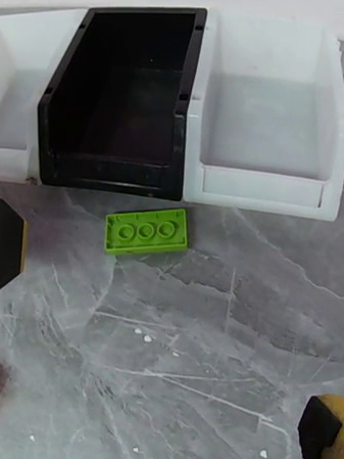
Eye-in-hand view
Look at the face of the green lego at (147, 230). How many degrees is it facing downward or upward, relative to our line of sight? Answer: Upward by 23 degrees
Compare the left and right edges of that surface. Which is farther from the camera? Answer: The left edge
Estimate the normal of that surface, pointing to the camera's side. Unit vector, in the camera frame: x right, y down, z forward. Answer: x=-0.12, y=-0.39, z=-0.91
